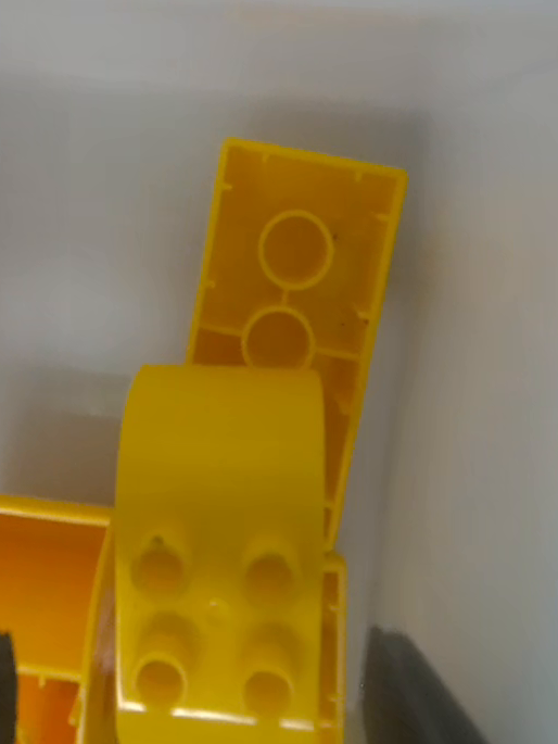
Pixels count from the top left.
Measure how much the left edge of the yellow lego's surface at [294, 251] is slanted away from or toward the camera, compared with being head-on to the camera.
3° away from the camera.

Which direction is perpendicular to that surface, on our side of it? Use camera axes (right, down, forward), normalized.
[-0.07, 0.27, -0.96]

